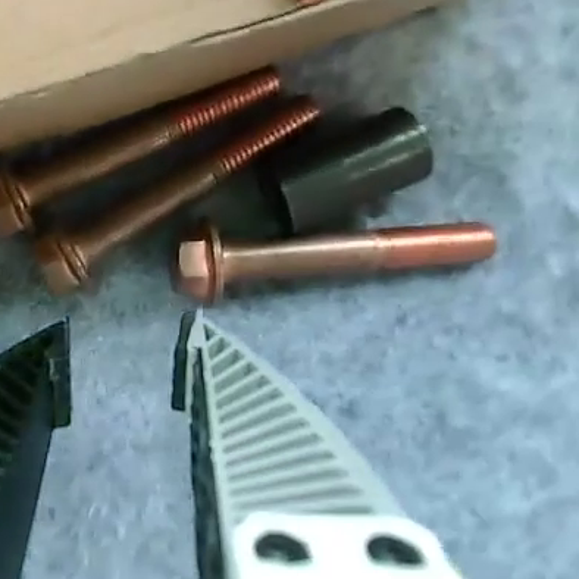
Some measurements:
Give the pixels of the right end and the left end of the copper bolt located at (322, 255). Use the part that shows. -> (496, 240) and (172, 268)
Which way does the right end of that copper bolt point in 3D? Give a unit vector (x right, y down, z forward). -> (0.95, -0.10, 0.29)
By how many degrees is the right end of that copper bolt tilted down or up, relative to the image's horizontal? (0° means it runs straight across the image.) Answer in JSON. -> {"direction": "up", "degrees": 5}
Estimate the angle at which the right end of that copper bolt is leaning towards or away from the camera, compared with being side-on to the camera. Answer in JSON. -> {"direction": "away", "degrees": 21}
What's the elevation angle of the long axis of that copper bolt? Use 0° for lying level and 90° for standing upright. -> 4 degrees
